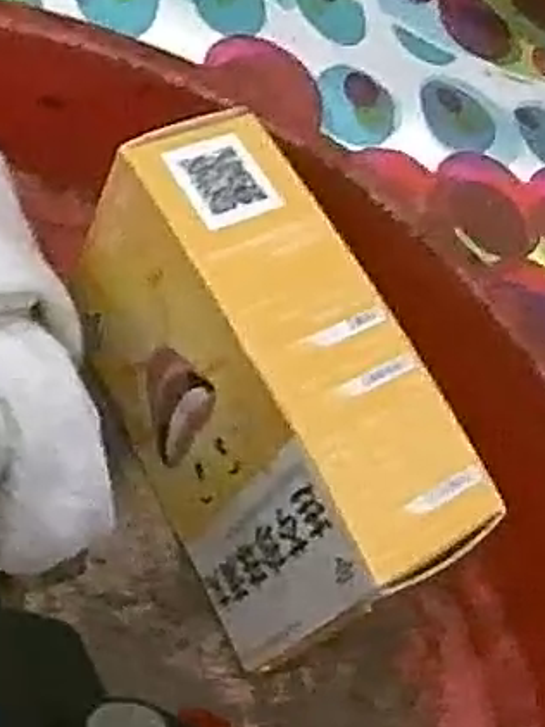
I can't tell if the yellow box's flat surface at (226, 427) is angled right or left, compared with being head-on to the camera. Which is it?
Left.
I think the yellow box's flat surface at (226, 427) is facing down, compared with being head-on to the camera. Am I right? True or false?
True.
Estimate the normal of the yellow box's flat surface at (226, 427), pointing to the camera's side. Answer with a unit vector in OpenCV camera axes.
(-0.76, 0.29, -0.58)
